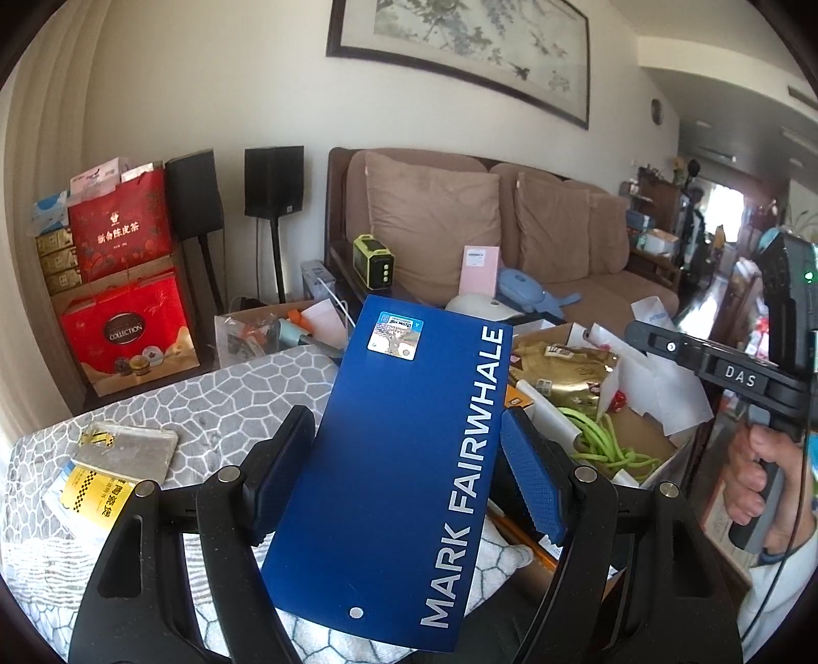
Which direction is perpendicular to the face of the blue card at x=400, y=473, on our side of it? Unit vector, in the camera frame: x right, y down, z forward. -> [0.07, -0.59, -0.80]
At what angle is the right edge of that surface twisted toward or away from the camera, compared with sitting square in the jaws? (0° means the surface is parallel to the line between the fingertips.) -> 3° away
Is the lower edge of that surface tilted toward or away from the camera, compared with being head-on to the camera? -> toward
